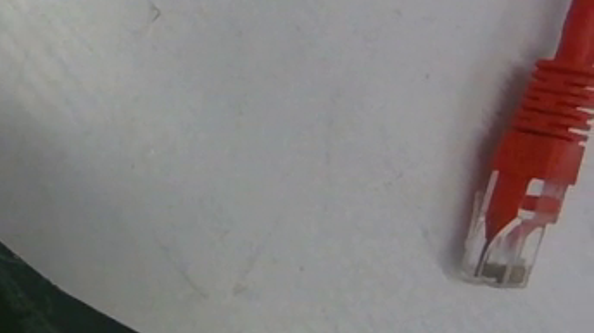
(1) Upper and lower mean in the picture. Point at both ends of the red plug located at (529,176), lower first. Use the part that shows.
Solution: (485,283) and (576,61)
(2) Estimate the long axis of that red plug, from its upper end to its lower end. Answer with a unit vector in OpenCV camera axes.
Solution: x=-0.27, y=0.95, z=0.15
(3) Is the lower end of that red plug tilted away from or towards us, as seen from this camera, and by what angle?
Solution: 6 deg away from us
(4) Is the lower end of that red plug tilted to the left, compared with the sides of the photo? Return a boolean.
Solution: true
